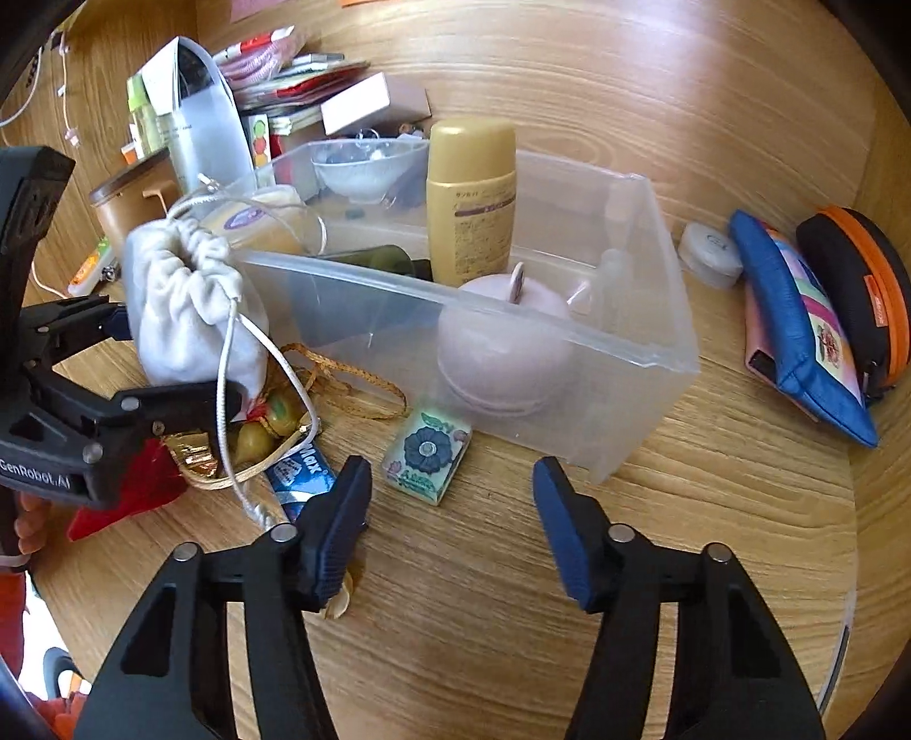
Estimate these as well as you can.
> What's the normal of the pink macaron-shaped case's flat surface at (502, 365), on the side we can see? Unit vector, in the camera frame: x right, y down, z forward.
x=-0.37, y=0.76, z=-0.53
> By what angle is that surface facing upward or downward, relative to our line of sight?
52 degrees downward.
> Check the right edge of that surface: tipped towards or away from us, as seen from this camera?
Towards us.
